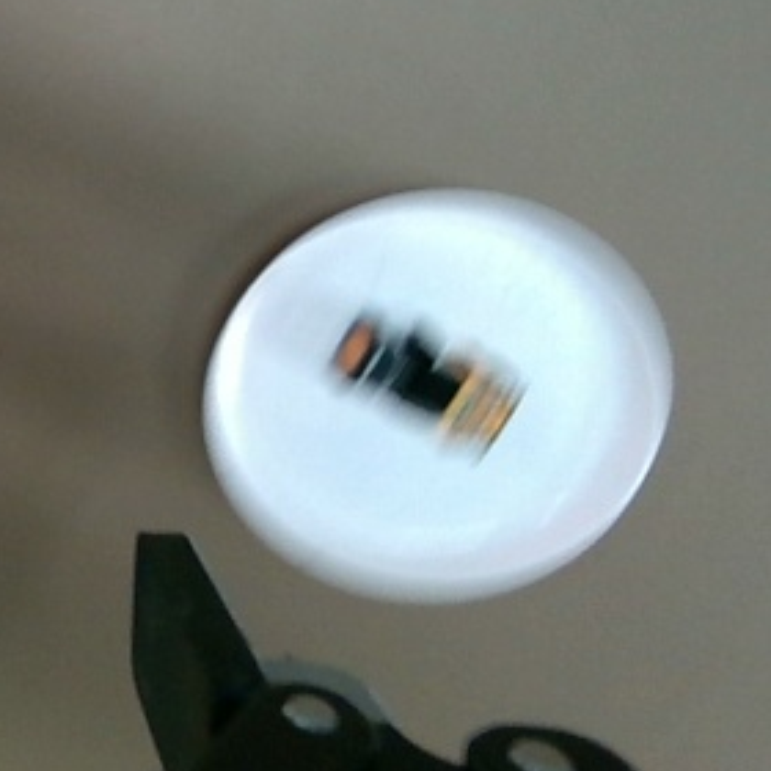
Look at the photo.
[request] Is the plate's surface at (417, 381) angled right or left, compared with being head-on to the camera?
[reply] Right
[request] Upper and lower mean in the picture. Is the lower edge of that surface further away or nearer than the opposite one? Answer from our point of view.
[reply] Further away
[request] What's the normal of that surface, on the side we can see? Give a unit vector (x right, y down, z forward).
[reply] x=0.18, y=0.39, z=-0.91
